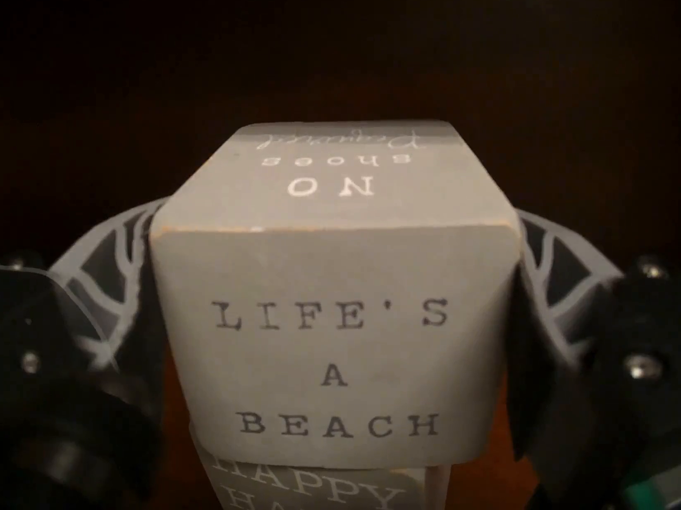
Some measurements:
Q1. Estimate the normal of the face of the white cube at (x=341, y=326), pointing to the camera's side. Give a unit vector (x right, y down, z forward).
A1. x=0.00, y=0.52, z=-0.85

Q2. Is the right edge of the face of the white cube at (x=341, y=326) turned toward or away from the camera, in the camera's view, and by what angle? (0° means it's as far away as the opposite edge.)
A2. 0°

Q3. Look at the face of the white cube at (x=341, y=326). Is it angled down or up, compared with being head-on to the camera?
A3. Down

